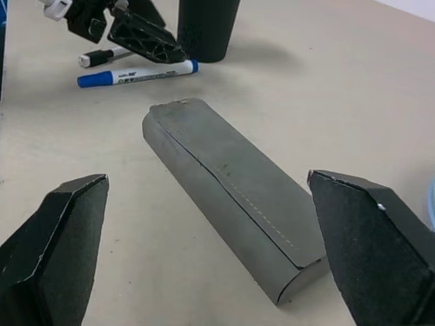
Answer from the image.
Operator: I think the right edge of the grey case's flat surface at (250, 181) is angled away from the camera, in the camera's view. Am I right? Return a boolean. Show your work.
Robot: Normal (right, down, forward): x=0.21, y=-0.79, z=-0.58
Result: true
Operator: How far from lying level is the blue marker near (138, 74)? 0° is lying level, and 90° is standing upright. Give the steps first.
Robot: Ends: left (77, 82); right (198, 66)
Axis, right to left (right, down, forward): x=-0.78, y=0.24, z=-0.58
Up: x=0.19, y=-0.76, z=-0.62
Result: 2 degrees
